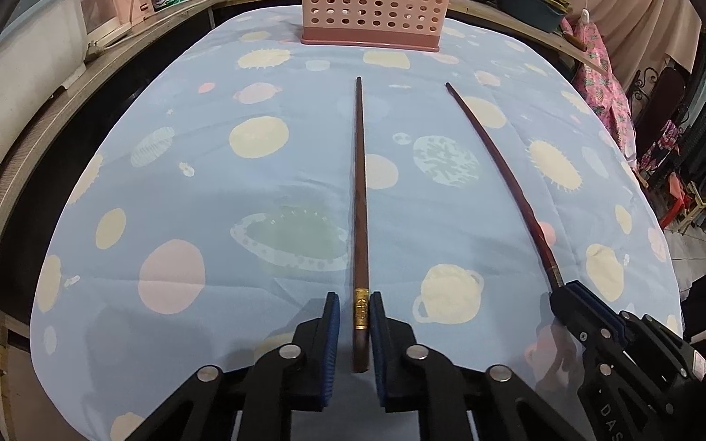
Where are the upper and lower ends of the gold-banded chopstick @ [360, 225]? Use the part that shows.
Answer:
[358, 77] and [361, 373]
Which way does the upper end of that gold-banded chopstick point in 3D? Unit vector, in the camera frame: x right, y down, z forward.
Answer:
x=0.01, y=-0.84, z=0.54
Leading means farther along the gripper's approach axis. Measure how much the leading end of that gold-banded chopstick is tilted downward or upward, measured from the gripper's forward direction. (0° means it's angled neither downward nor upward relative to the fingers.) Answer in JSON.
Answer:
{"direction": "up", "degrees": 44}
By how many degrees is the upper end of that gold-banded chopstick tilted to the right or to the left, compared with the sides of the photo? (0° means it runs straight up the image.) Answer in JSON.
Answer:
{"direction": "left", "degrees": 1}
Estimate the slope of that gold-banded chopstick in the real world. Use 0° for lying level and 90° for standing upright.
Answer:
1°.
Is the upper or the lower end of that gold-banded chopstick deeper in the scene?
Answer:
Upper.
